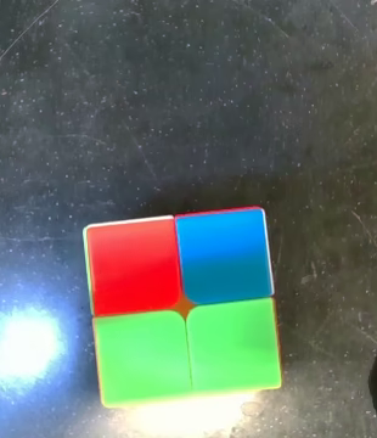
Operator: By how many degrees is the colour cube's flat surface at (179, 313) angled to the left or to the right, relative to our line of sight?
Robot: To the right by 1°.
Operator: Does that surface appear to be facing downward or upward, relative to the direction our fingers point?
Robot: Upward.
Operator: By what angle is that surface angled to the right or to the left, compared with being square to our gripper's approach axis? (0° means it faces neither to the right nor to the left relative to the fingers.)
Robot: To the right by 3°.
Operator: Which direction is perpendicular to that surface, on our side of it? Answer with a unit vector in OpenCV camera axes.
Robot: [0.05, -0.03, -1.00]
